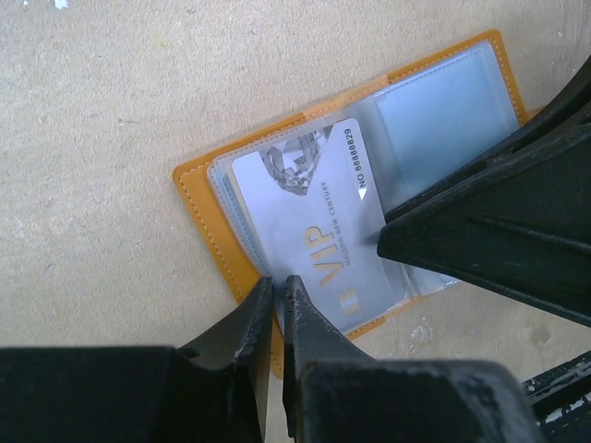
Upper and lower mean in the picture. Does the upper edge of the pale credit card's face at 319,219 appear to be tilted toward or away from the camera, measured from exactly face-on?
toward

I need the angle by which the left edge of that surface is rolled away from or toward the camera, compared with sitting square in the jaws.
12 degrees toward

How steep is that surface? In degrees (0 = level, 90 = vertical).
3 degrees

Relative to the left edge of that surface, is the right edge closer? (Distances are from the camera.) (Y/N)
N

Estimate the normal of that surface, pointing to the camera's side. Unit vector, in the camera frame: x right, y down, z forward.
x=0.20, y=0.16, z=-0.97

